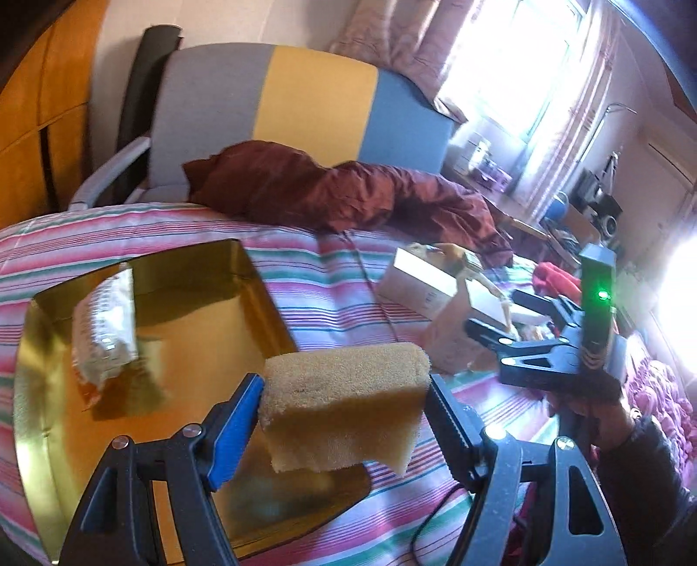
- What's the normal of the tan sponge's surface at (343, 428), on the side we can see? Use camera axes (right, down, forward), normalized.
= (0.14, 0.35, -0.93)
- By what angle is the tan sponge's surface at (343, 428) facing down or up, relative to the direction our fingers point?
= down by 10°
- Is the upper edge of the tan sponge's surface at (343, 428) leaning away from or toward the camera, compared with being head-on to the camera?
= toward
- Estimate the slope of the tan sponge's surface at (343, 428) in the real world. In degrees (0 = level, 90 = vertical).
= 66°
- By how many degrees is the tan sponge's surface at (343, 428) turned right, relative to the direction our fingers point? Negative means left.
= 6
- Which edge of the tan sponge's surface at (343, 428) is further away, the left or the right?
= right
